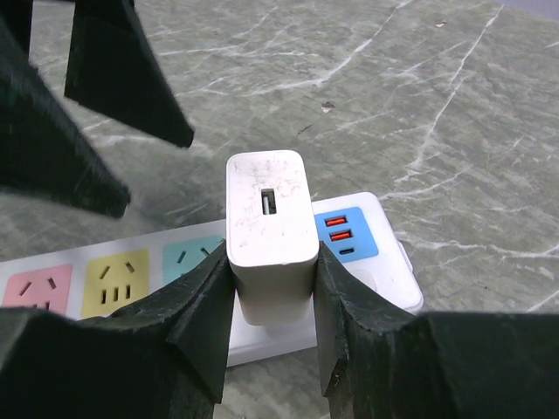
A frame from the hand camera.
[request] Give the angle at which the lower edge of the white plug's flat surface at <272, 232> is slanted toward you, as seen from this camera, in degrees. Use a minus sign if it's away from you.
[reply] 35
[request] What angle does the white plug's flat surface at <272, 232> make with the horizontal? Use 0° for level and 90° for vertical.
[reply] 5 degrees
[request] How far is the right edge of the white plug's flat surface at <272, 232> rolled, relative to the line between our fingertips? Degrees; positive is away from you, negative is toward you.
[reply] 0
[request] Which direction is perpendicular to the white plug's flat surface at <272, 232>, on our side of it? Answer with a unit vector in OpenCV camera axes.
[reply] (-0.02, -0.63, -0.78)
